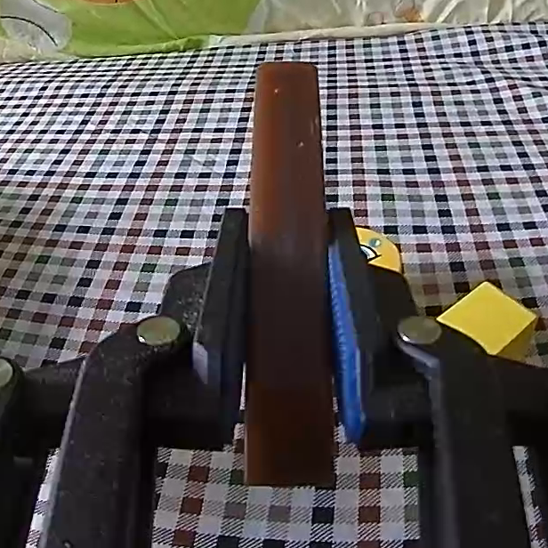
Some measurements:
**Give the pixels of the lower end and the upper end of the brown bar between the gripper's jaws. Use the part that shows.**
(291, 487) and (285, 62)

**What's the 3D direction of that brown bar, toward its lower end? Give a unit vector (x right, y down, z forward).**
(0.00, 0.90, -0.43)

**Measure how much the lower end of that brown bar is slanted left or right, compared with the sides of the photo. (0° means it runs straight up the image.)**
1° right

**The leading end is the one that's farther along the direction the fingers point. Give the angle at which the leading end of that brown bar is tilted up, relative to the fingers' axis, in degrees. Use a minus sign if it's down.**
30

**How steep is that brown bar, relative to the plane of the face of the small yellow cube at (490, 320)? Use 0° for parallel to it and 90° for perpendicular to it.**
20°

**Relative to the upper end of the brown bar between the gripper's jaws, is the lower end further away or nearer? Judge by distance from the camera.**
nearer

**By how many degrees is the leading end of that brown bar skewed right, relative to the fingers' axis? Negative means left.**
0

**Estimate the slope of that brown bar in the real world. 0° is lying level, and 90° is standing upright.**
18°

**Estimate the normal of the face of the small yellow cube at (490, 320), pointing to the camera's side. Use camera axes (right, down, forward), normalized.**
(-0.07, -0.71, -0.70)

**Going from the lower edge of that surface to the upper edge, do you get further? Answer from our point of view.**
yep

